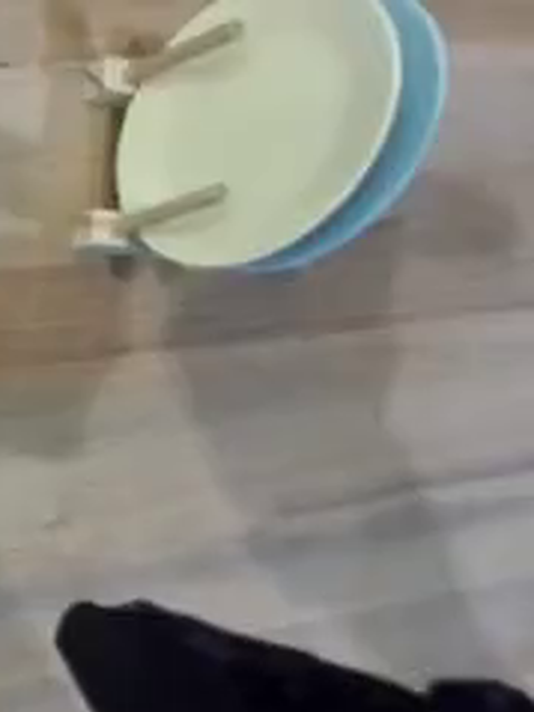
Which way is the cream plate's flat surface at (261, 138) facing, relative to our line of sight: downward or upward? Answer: Upward
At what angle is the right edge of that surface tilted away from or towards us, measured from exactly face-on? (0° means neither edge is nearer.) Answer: Towards us by 33 degrees
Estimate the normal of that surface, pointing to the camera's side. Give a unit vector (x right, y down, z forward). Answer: [-0.51, -0.16, -0.85]
